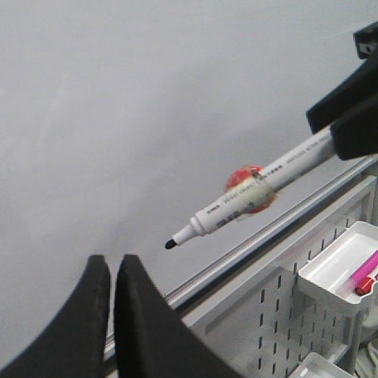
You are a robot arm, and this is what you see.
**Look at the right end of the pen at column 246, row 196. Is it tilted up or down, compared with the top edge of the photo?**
Up.

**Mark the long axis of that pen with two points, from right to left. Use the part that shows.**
column 337, row 138 and column 165, row 247

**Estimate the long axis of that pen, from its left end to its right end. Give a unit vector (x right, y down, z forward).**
(0.82, -0.56, -0.12)

